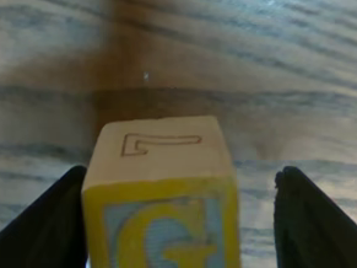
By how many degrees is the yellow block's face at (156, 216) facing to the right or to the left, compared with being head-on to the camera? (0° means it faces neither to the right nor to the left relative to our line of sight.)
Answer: Right by 1°
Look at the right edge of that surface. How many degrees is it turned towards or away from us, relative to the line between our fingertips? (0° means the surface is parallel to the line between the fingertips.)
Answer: Away by 4°
